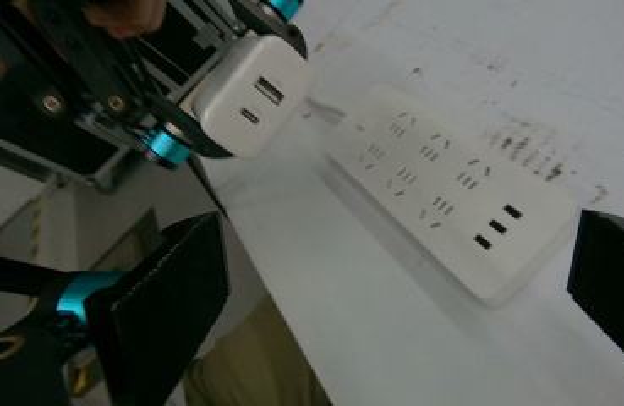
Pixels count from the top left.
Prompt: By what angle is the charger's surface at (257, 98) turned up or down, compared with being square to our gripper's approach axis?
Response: 2° down

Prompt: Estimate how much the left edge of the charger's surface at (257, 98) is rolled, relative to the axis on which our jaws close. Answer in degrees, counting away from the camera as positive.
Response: -24

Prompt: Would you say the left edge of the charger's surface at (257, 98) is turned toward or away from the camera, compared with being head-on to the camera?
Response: toward the camera

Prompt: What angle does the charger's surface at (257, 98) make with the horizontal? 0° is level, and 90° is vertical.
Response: 69°

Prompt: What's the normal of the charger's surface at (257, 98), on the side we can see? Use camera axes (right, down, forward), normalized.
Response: (0.30, 0.32, -0.90)

